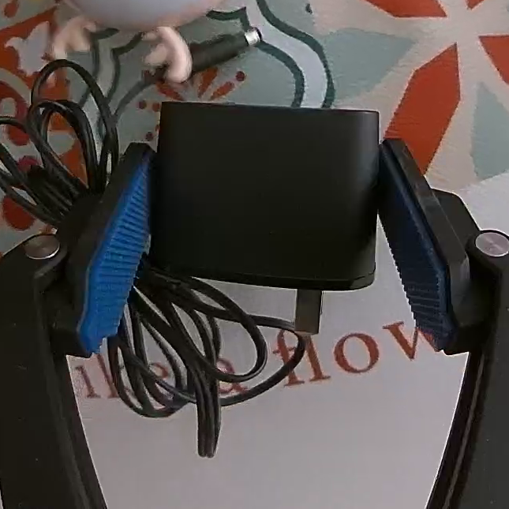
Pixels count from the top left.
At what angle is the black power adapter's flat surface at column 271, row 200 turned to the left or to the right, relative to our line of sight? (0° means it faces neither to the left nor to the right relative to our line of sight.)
Left by 6 degrees
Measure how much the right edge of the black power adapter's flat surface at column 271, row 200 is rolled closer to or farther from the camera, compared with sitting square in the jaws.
Closer by 7 degrees
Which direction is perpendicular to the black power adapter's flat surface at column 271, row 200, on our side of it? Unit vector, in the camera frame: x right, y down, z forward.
[-0.14, 0.20, -0.97]
